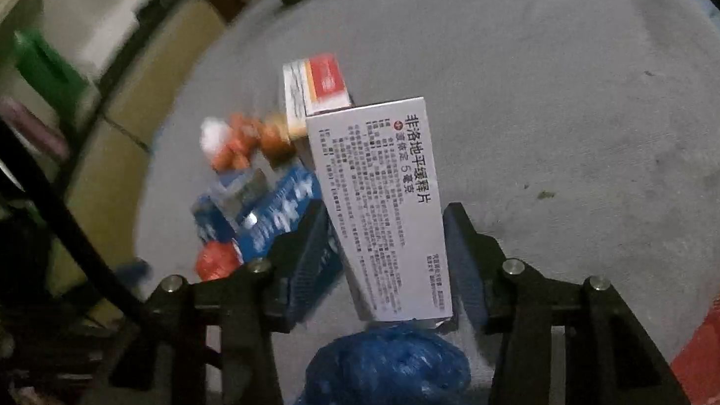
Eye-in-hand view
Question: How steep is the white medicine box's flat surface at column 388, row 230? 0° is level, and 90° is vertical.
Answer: 47 deg

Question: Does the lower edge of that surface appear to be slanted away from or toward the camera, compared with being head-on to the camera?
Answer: Away from the camera

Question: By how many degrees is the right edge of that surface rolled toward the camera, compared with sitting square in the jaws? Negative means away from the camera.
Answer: 1

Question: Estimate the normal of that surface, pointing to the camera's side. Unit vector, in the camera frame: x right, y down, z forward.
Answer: (-0.09, 0.33, -0.94)

